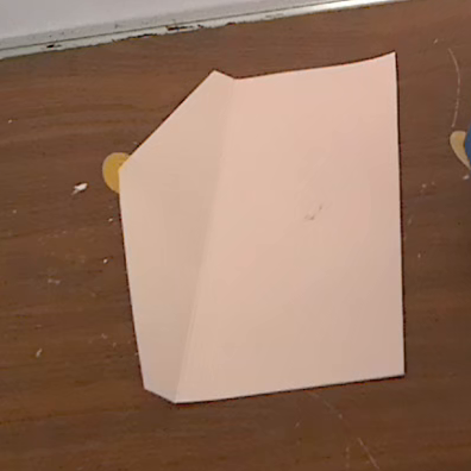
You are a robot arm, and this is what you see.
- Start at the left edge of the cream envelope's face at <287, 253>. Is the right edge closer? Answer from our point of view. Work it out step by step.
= Normal (right, down, forward): x=-0.27, y=-0.62, z=-0.73
Result: Yes.
